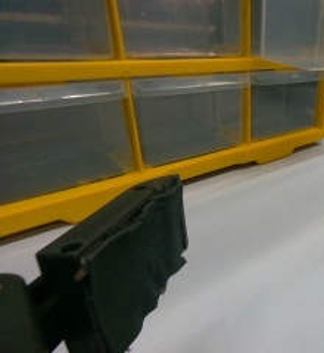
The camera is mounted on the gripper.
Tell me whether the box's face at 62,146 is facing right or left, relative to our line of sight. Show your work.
Normal (right, down, forward): x=0.45, y=0.33, z=-0.83
Result: Right.
